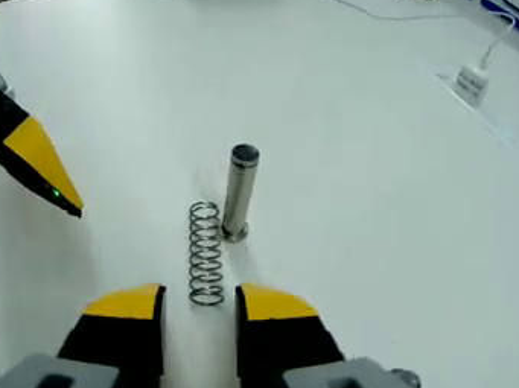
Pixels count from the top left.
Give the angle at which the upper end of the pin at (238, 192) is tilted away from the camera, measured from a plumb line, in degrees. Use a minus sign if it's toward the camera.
1
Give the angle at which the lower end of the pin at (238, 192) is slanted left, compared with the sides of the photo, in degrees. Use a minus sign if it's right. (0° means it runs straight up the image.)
10
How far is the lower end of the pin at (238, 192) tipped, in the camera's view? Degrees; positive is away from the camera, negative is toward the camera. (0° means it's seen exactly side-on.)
53
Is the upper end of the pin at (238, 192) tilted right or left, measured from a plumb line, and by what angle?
1 deg left.
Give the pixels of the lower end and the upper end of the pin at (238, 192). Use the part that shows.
(230, 241) and (246, 143)
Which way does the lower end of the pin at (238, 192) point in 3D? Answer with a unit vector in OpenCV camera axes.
[-0.15, 0.62, 0.77]
